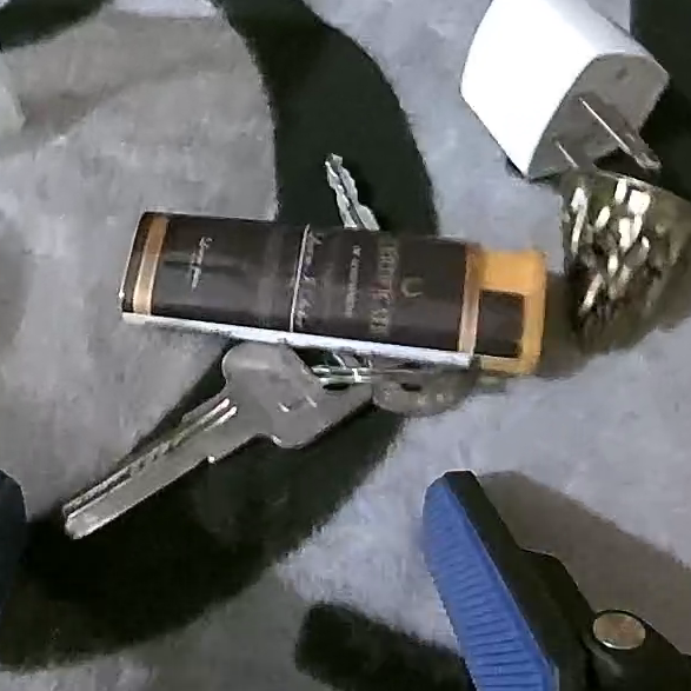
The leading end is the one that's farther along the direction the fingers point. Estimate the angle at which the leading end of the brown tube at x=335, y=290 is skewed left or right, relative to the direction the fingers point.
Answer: 73° left
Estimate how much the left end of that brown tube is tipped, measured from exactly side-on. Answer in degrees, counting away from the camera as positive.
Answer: 7
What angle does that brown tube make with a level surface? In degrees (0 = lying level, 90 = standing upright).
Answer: 4°
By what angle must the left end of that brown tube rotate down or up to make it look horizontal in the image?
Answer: turn it 6° down
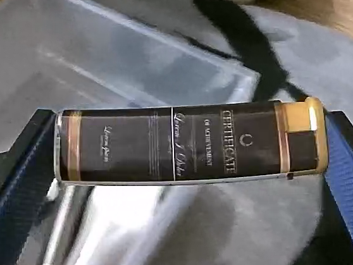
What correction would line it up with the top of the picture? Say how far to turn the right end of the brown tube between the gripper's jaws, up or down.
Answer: turn it 2° down
